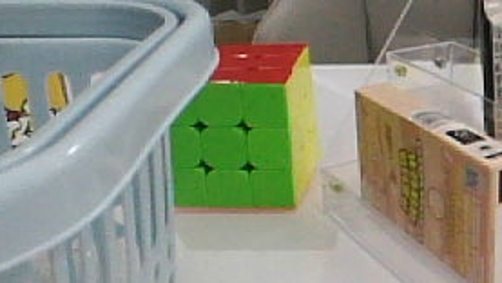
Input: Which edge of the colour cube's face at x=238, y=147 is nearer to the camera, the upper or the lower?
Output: Upper
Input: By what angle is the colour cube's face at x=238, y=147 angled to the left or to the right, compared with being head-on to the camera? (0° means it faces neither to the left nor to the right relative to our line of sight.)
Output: 15° left
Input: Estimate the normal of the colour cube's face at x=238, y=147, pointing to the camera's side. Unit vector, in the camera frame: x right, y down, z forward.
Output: [-0.23, 0.40, -0.89]
